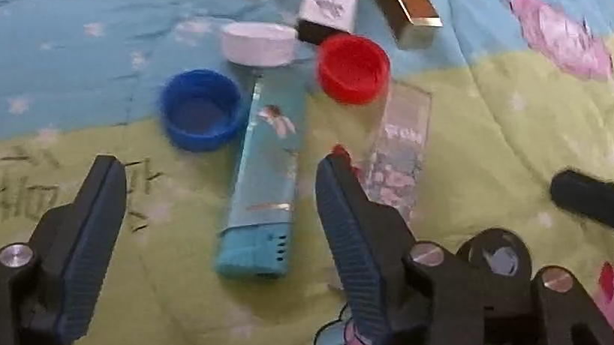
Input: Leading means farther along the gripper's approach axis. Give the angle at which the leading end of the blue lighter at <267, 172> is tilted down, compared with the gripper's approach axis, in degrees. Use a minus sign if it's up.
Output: -30
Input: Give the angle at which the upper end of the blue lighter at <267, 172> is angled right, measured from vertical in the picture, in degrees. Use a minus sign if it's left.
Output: 9
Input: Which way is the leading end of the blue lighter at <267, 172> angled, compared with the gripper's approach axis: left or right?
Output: right
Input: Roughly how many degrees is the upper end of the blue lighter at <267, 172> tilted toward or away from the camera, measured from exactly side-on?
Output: away from the camera by 31°
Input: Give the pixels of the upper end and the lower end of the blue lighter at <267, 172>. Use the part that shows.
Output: <283, 61> and <248, 281>
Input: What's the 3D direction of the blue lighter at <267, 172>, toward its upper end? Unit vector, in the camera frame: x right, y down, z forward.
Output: (0.08, -0.86, 0.50)
